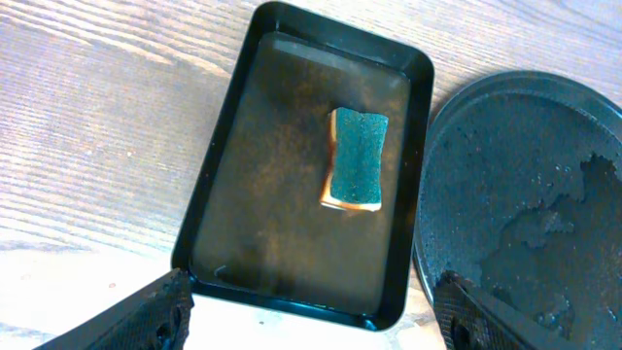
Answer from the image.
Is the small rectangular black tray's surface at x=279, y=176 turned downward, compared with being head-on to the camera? no
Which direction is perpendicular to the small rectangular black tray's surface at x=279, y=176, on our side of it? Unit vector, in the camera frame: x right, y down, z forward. (0.19, -0.24, -0.95)
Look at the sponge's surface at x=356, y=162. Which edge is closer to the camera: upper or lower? the lower edge
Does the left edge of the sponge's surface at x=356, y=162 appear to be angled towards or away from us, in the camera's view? towards us
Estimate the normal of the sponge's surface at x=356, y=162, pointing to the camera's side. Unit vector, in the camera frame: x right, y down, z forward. (0.14, -0.24, -0.96)
